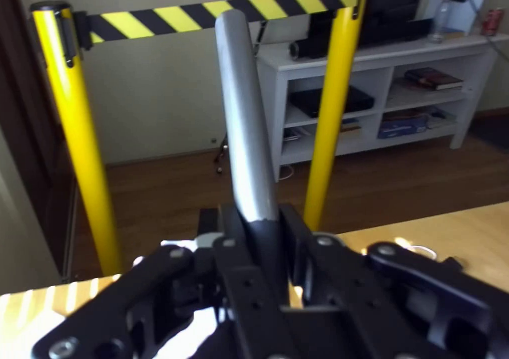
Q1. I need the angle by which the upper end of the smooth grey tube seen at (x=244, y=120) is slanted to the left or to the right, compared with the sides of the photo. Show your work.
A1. Ends: upper (x=229, y=10); lower (x=258, y=222)
Result: 8° to the left

